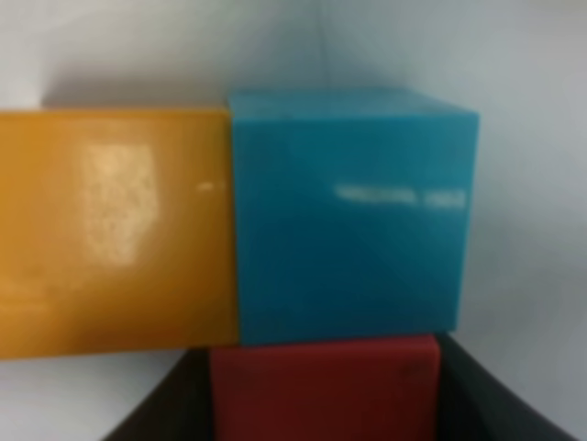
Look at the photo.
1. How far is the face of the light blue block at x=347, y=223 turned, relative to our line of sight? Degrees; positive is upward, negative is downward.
-18
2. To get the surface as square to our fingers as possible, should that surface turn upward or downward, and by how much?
turn it 6° downward
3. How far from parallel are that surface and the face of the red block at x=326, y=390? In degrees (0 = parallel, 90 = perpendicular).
3°
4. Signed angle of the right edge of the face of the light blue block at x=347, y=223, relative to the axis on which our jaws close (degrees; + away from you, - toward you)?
6
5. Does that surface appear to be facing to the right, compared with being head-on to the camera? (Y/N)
Y
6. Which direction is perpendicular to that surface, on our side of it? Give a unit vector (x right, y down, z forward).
[0.12, 0.29, -0.95]
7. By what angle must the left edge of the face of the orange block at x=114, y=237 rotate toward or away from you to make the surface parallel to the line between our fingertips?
turn it 5° away from me
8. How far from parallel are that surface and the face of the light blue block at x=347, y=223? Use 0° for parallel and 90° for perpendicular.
2°
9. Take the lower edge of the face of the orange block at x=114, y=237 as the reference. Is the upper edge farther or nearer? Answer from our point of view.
nearer
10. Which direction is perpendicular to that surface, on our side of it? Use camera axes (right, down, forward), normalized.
[0.11, 0.25, -0.96]
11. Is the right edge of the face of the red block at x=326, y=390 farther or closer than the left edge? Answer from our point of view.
farther
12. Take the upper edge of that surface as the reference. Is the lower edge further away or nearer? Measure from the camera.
further away
